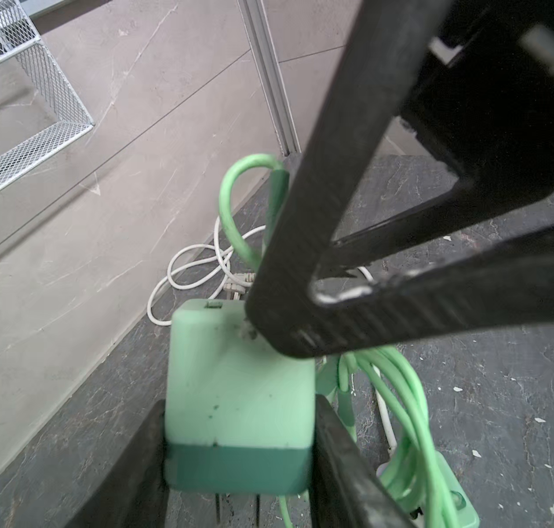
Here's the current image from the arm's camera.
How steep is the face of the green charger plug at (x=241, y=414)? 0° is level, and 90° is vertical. 52°
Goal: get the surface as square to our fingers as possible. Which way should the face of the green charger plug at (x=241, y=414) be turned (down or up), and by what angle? turn it down by 26°
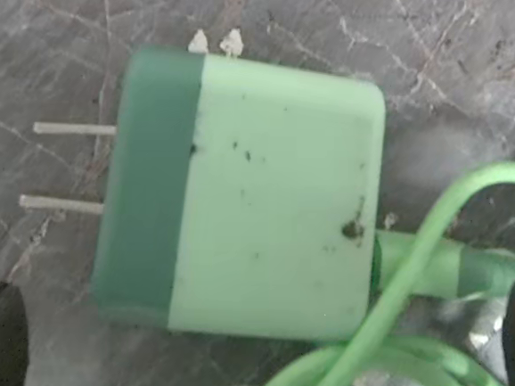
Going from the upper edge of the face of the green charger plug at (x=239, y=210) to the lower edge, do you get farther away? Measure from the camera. yep
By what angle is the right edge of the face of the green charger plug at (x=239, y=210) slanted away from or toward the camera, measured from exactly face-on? away by 4°
